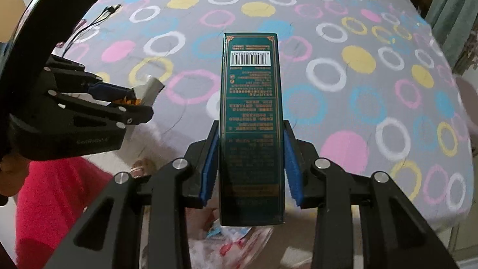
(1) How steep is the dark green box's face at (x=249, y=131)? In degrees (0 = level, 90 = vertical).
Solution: 20 deg.
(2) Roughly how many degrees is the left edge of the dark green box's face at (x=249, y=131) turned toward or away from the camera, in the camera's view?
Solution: 2 deg away from the camera.
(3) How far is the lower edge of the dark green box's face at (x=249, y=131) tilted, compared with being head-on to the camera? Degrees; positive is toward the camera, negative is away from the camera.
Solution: 6
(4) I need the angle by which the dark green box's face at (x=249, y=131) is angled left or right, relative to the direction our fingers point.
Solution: 1 deg left.
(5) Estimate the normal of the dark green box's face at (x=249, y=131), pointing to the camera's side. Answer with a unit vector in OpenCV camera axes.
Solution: (-0.09, -0.10, -0.99)
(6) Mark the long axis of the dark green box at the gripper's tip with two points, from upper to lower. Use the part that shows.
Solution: (x=251, y=32) and (x=250, y=226)
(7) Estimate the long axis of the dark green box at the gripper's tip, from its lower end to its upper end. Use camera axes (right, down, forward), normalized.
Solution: (0.02, -1.00, 0.10)
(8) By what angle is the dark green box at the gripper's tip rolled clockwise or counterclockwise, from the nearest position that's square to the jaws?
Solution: 0 deg.
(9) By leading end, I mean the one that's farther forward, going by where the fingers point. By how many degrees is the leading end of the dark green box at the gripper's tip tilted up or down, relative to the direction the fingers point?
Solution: 53 deg up.
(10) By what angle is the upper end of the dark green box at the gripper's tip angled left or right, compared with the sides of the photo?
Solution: 0 deg.
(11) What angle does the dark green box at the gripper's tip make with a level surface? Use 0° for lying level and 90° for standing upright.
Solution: 19 deg.
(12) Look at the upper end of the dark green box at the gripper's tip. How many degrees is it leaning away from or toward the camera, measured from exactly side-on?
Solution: 9 deg away from the camera.
